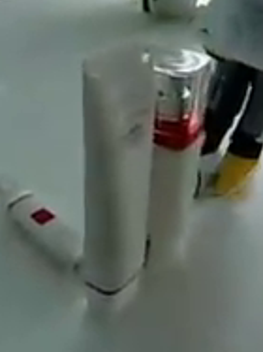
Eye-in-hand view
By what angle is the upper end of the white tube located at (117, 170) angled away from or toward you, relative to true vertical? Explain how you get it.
Ends: upper (118, 45); lower (114, 294)
Axis, lower to upper (right, down, forward): [0.03, -0.81, -0.58]
Up: [0.05, -0.81, -0.59]
Result: 0 degrees
